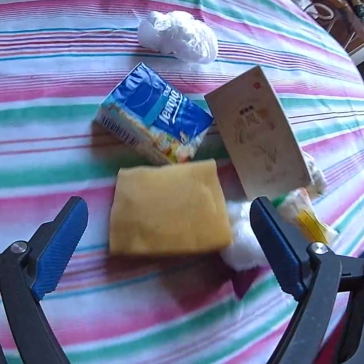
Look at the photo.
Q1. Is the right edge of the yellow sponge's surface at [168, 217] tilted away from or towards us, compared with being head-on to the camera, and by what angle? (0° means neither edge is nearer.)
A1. 2° away from us

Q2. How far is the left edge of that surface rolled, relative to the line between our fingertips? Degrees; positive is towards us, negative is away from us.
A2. 1

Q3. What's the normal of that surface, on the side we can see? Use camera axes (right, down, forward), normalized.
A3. [0.10, -0.08, -0.99]

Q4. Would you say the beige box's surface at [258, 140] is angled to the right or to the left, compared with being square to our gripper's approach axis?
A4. To the left

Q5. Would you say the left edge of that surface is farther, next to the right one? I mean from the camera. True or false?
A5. True

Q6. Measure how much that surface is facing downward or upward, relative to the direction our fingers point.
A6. 12° upward

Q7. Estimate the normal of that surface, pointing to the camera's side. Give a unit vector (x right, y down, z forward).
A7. [-0.46, 0.23, -0.86]

